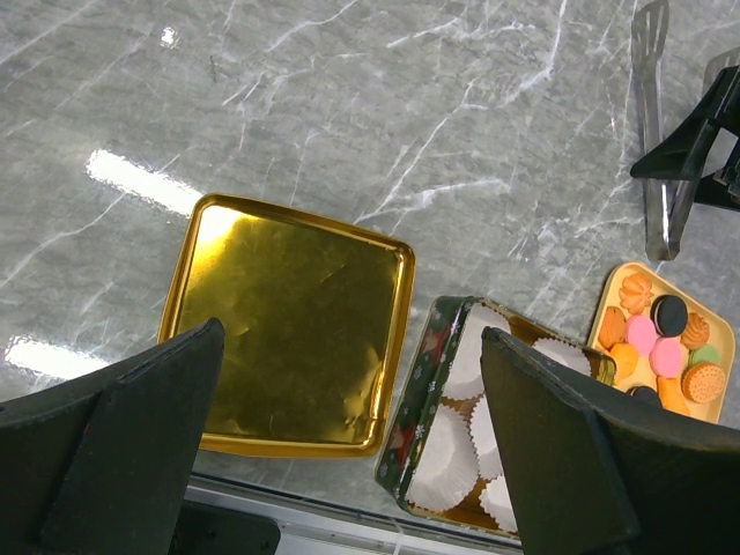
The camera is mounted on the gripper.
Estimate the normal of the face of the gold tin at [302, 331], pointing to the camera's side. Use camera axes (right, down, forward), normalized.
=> x=0.38, y=-0.03, z=-0.93
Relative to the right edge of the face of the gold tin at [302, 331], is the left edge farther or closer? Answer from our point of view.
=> Closer.
